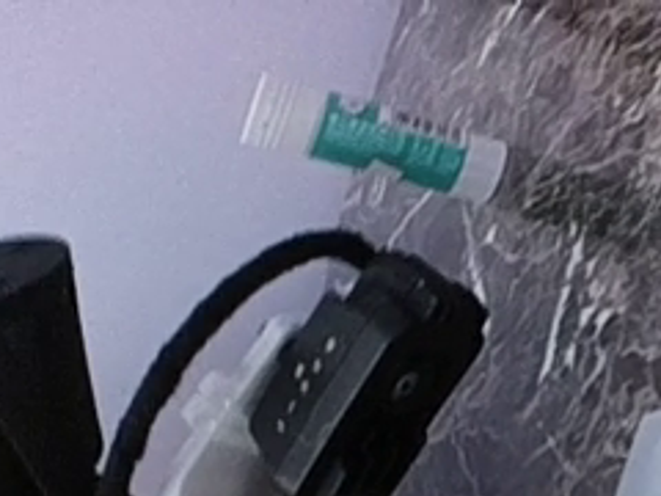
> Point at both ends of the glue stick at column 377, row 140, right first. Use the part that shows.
column 502, row 177 and column 250, row 108
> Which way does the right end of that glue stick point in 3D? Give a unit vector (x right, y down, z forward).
(0.96, 0.25, 0.13)
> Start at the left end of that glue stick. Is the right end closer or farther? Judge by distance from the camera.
Farther.
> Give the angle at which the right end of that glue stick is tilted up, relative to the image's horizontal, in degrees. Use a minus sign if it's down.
-15
